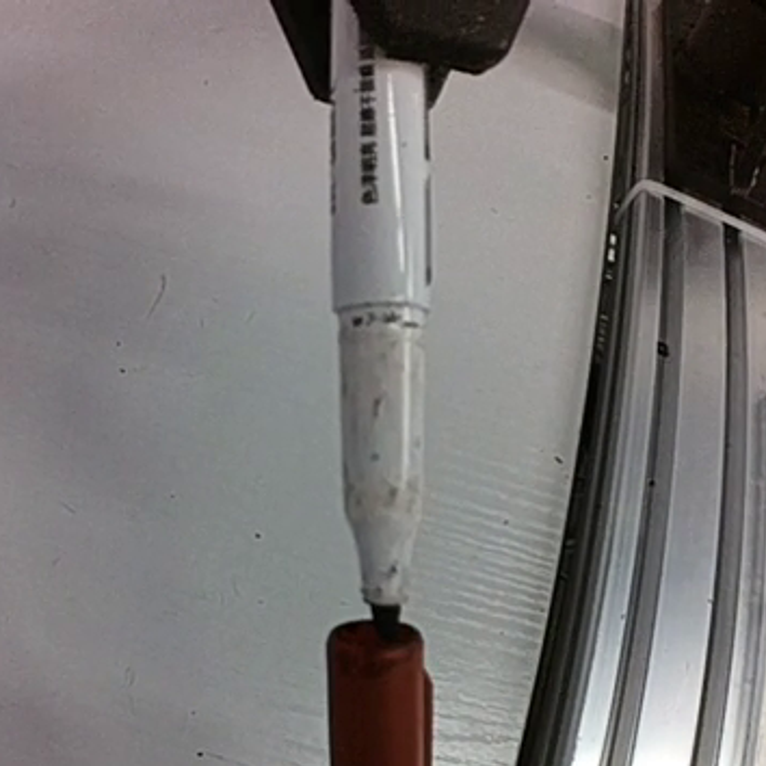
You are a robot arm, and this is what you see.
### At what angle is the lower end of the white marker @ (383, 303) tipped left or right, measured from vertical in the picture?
0 degrees.

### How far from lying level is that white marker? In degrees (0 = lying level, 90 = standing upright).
28 degrees.

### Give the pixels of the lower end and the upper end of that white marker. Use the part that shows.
(384, 607) and (382, 0)

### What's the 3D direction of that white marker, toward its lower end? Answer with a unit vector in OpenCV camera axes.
(0.00, 1.00, -0.03)

